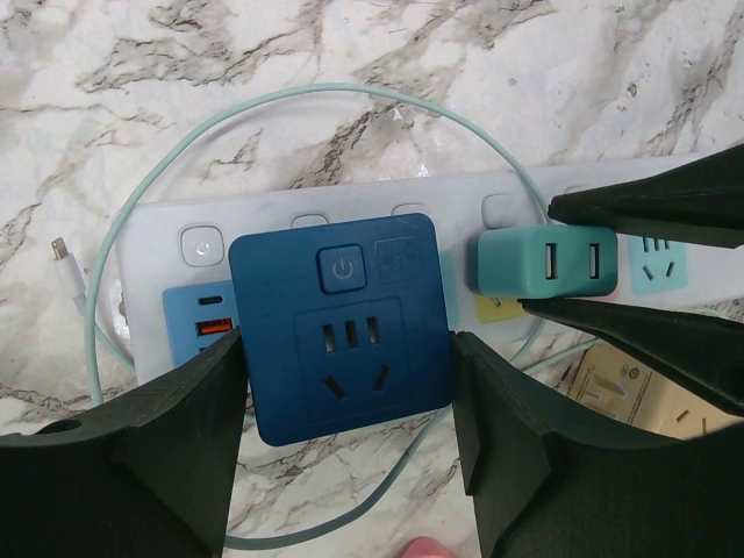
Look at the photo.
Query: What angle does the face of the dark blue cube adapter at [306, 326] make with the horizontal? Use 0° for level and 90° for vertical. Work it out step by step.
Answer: Normal (right, down, forward): x=0.21, y=0.02, z=-0.98
Up: x=0.24, y=0.04, z=-0.97
Result: 2°.
